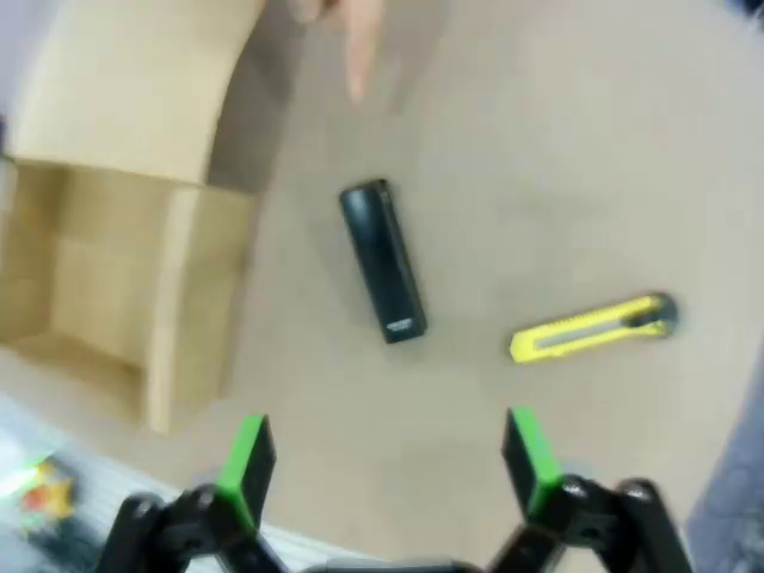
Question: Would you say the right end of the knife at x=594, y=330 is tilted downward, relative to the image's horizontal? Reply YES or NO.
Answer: NO

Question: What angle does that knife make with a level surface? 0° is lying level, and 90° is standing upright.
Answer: 0°

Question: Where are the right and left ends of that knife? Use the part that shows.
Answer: x=678, y=308 and x=508, y=349

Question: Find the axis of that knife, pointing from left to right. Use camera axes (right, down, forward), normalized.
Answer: x=0.97, y=-0.21, z=-0.16

